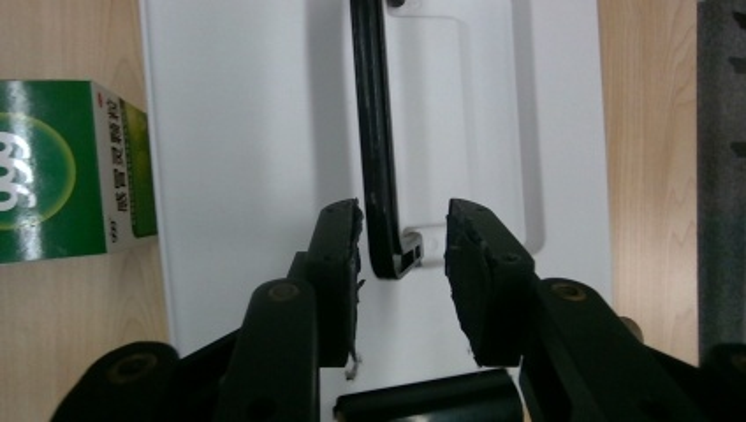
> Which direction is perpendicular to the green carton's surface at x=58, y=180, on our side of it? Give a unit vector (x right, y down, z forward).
x=0.24, y=0.02, z=-0.97
